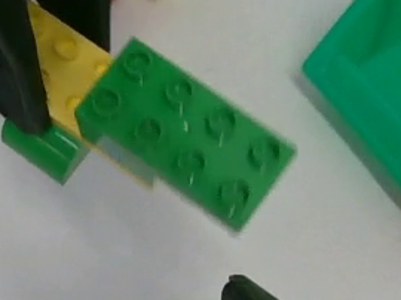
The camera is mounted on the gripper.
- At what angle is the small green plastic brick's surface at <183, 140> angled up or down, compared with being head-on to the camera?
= 19 degrees up
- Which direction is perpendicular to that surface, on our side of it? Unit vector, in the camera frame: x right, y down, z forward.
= x=0.11, y=-0.30, z=-0.95
